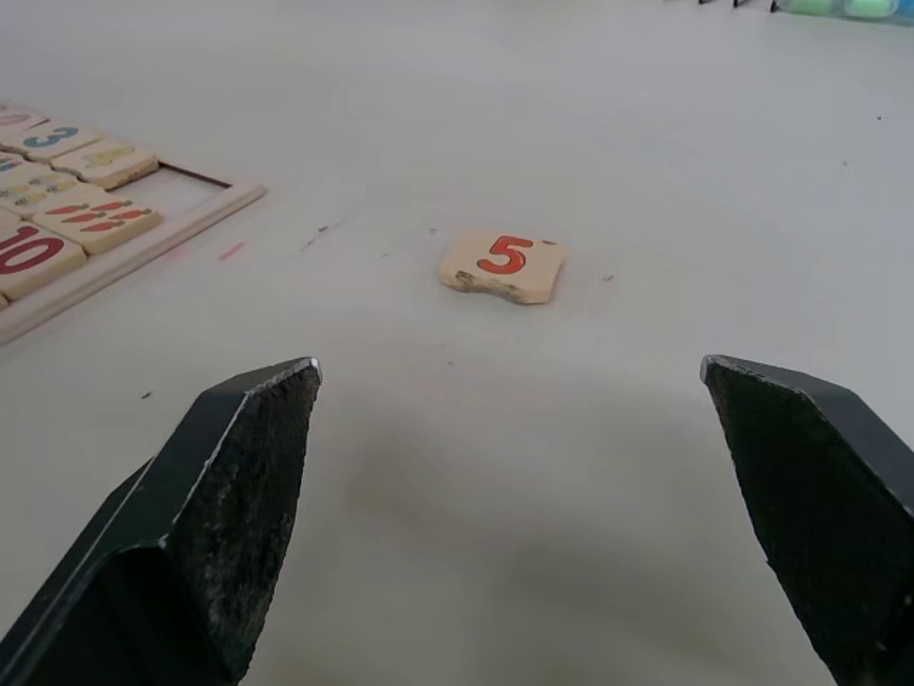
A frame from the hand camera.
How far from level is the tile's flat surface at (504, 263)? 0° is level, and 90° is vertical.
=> 1°
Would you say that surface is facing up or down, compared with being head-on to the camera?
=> up
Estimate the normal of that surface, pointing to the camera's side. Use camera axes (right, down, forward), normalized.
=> (0.00, -0.74, -0.68)
